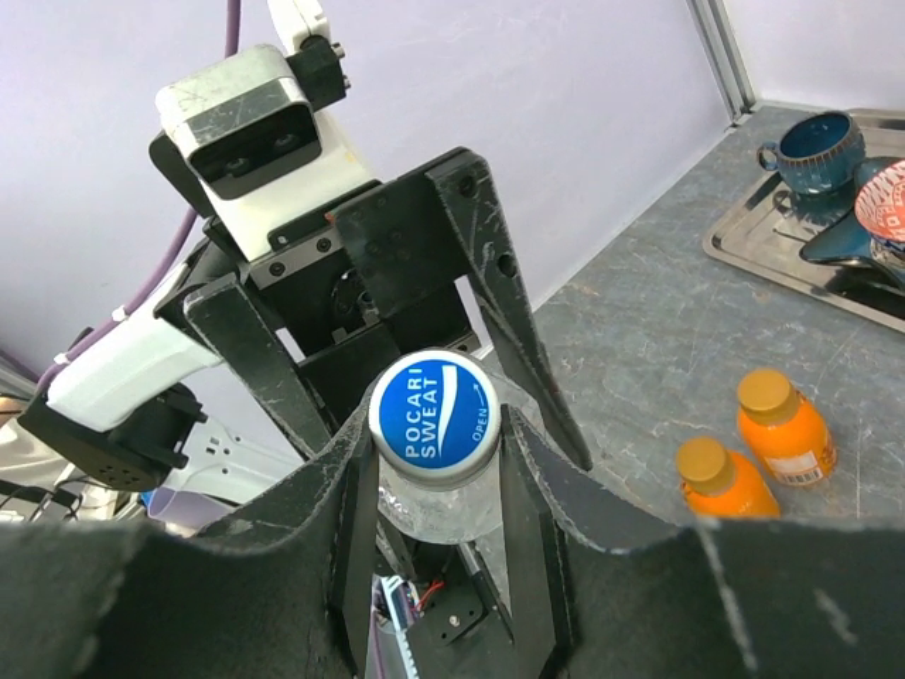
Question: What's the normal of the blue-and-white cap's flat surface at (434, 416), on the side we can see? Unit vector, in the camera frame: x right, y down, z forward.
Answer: x=-0.03, y=-0.33, z=-0.95

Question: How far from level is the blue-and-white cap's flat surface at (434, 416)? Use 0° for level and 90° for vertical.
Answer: 43°

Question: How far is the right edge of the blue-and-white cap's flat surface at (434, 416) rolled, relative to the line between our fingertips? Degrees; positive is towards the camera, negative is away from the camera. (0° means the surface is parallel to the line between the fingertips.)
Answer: 2

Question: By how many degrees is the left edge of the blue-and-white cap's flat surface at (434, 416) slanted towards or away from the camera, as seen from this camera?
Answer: away by 3°

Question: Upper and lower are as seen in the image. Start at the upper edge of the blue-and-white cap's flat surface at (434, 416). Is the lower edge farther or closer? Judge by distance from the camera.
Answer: closer

